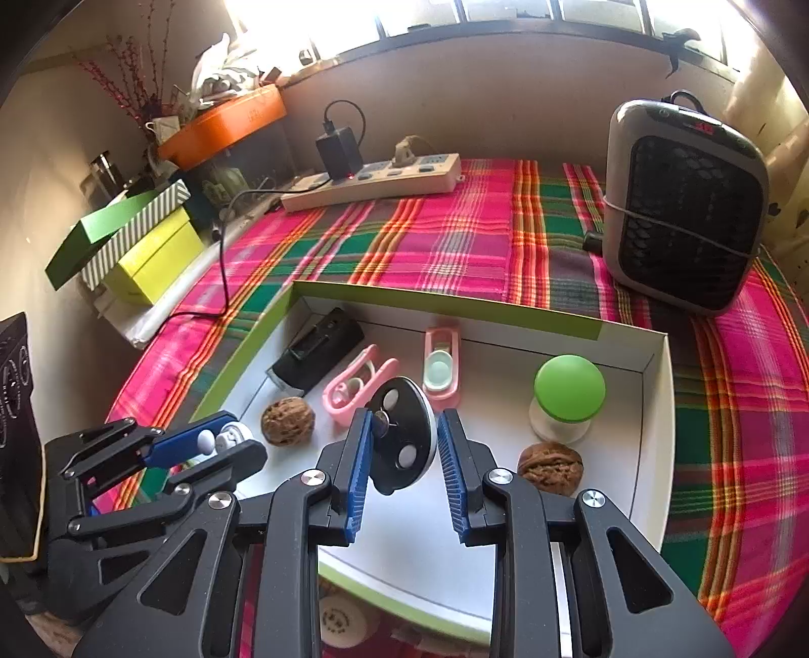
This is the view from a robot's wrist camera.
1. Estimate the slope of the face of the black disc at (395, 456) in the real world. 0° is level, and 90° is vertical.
36 degrees
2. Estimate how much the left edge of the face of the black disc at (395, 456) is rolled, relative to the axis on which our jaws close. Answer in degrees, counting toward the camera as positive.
-32
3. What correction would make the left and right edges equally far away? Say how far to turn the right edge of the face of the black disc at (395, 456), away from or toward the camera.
Turn it away from the camera by 34 degrees
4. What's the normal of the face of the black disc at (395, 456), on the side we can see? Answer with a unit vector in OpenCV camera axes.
x=-0.52, y=-0.12, z=-0.85
